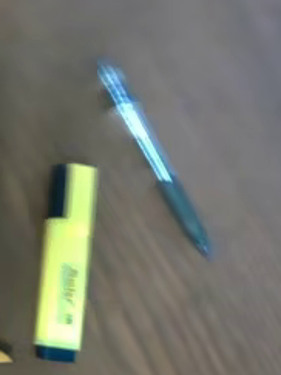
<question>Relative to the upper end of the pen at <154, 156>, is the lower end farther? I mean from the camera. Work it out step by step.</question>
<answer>Ends: lower <209, 256>; upper <102, 60>
Axis, upper to lower (right, down, forward): [0.43, 0.88, 0.19]
Result: Yep</answer>
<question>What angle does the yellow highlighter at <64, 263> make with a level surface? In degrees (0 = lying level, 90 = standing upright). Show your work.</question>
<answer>Ends: upper <76, 164>; lower <53, 361>
Axis, lower to upper (right, down, forward): [0.05, -0.96, 0.26]
Up: [0.68, -0.17, -0.71]
Result: 0 degrees</answer>
